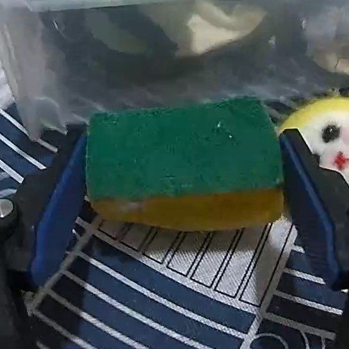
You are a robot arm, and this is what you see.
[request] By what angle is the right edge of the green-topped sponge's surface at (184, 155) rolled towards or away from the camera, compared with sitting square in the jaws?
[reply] Towards the camera by 3°.
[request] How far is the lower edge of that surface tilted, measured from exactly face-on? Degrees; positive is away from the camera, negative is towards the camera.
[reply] -26
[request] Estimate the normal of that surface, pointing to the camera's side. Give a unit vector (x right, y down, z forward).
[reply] x=-0.06, y=-0.40, z=-0.92
